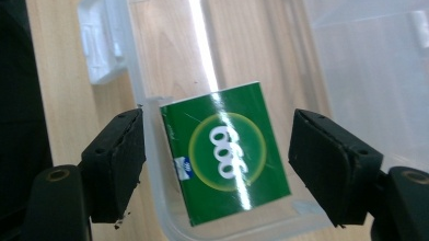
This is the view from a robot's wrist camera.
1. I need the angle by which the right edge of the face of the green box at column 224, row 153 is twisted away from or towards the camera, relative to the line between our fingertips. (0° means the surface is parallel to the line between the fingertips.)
6 degrees away.
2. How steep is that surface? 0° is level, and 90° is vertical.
1 degree.
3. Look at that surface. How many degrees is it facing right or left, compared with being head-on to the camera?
13 degrees right.
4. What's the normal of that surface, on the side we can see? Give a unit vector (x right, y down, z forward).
[0.18, -0.05, -0.98]
